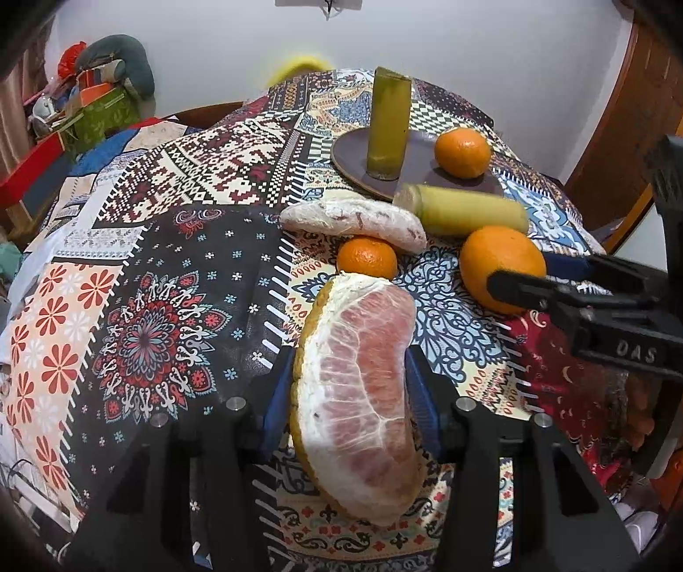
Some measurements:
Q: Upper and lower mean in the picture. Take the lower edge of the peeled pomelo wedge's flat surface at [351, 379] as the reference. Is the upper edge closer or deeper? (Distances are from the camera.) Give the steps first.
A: Normal (right, down, forward): (0.22, -0.61, -0.76)
Result: Deeper
